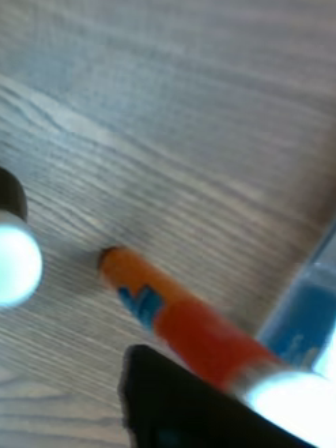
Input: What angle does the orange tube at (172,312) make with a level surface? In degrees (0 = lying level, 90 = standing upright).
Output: 90°
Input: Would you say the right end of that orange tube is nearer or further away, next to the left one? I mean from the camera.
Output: nearer
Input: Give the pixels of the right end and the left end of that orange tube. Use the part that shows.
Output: (255,384) and (103,251)
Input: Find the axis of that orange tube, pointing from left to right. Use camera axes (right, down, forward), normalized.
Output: (0.46, 0.26, -0.85)
